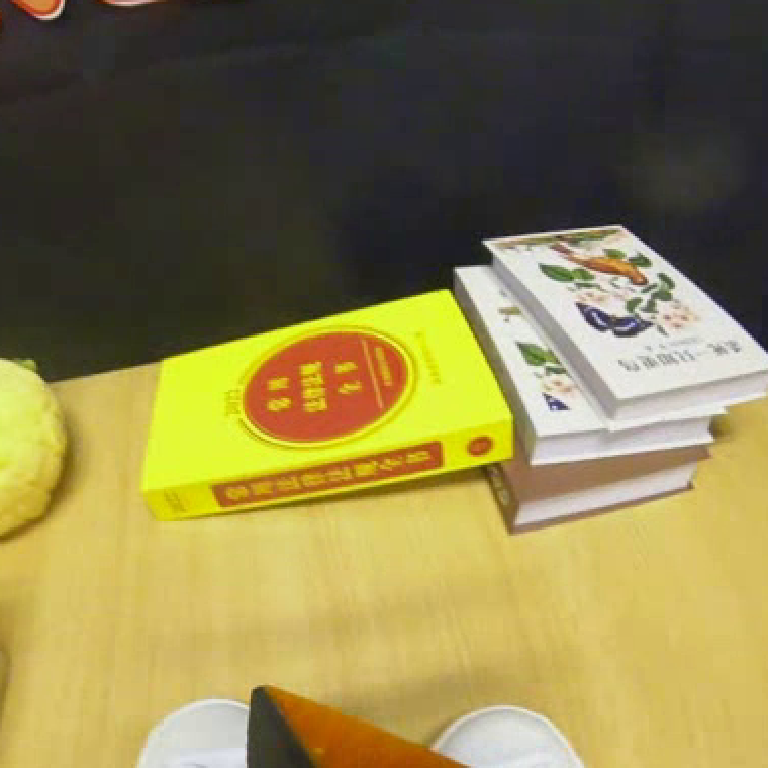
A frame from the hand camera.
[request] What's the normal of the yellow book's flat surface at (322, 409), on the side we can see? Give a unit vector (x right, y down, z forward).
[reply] (-0.18, -0.74, -0.65)
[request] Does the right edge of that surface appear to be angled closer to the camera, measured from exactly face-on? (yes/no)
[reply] Yes.
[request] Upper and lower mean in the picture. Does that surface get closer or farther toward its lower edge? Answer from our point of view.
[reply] Closer.
